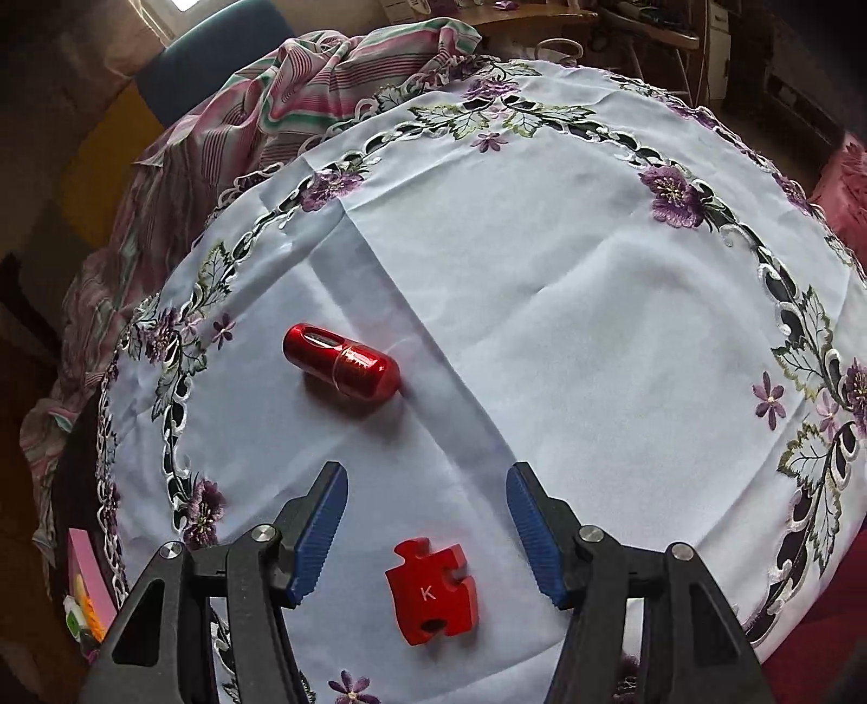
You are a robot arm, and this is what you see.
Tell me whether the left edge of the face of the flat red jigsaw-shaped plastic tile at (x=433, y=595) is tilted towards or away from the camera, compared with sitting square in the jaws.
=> away from the camera
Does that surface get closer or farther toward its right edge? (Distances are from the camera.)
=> closer
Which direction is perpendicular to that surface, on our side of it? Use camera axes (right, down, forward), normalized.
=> [-0.29, -0.44, -0.85]
